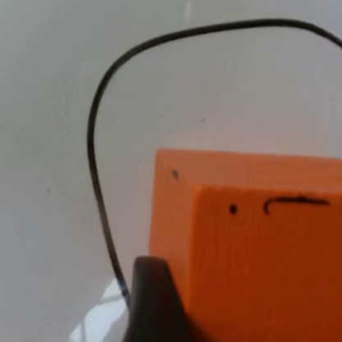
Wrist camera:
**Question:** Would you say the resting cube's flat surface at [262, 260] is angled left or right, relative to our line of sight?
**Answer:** Right.

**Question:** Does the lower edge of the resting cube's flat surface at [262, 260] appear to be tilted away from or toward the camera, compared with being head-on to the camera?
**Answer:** Away.

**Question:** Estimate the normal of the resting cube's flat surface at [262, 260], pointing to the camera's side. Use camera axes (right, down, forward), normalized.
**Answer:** x=0.12, y=0.11, z=-0.99

